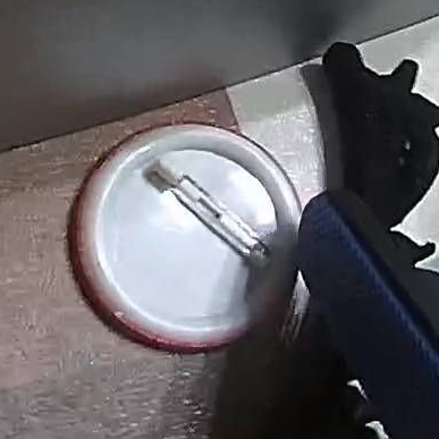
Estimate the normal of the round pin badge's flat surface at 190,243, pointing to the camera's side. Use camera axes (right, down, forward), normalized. x=0.32, y=-0.24, z=-0.92
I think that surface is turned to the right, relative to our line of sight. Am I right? Yes.
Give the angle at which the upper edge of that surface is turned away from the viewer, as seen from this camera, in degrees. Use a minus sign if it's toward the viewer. 12
